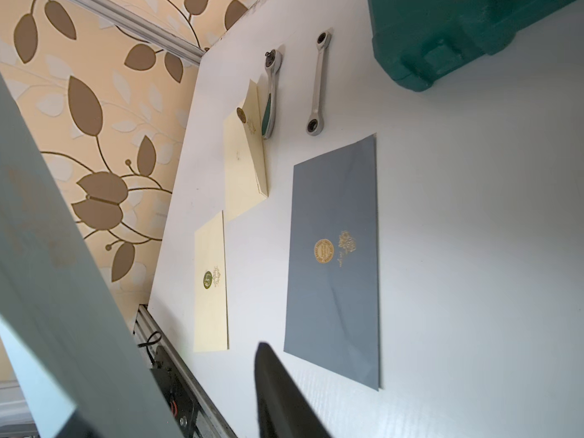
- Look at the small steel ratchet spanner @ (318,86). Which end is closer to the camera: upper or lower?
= Lower.
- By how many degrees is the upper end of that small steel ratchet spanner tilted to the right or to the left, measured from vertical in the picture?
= 5° right.
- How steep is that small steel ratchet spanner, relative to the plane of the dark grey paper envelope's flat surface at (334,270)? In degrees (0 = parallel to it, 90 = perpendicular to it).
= 0°.
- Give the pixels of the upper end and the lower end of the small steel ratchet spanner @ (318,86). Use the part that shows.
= (322,31) and (314,135)
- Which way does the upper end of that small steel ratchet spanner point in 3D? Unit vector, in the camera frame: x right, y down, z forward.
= (0.10, -0.98, 0.19)
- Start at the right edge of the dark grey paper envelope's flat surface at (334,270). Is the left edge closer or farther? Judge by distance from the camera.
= Farther.
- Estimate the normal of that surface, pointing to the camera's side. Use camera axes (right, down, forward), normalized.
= (-0.70, -0.20, -0.68)
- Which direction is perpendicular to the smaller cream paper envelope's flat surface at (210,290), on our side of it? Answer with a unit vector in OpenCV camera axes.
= (-0.70, -0.20, -0.68)
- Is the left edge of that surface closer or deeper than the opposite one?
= Deeper.
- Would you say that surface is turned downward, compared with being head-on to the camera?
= Nope.
